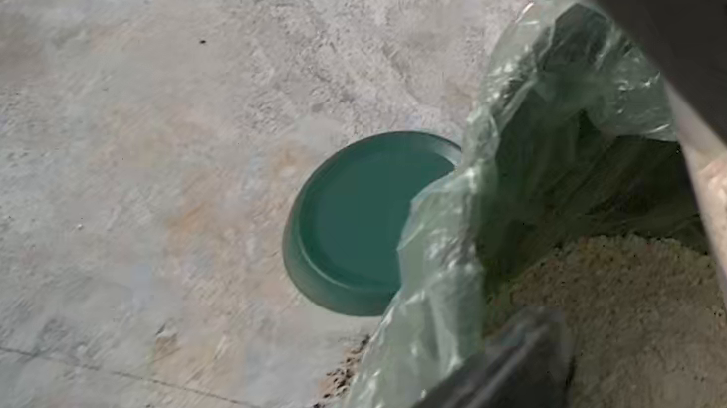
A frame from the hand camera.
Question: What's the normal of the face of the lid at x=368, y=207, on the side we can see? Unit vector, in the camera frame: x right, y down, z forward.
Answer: (0.14, -0.47, -0.87)

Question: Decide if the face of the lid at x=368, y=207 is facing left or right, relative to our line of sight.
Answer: right

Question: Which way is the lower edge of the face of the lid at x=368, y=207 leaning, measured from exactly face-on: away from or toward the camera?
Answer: toward the camera

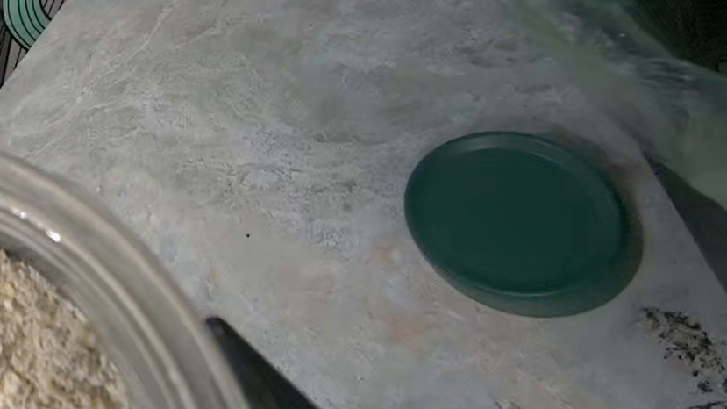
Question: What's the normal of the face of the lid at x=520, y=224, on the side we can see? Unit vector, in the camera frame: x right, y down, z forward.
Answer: (-0.21, -0.42, -0.88)

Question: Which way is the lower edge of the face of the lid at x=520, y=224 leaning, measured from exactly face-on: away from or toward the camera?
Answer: toward the camera

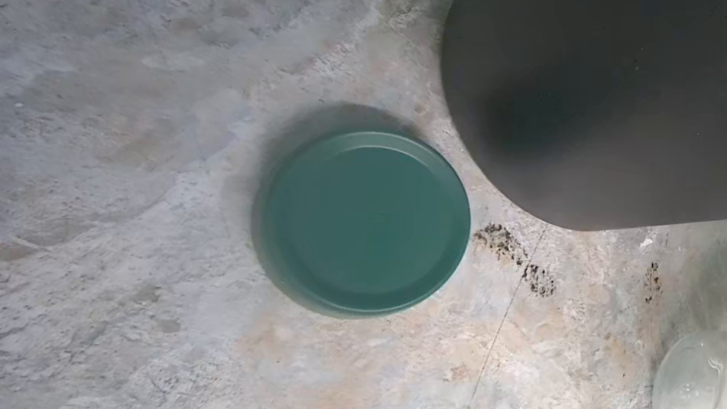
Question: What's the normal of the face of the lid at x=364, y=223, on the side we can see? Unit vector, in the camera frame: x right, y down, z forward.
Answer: (0.20, -0.09, -0.98)

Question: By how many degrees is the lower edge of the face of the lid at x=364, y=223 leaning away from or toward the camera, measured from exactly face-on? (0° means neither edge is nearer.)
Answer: toward the camera by 4 deg

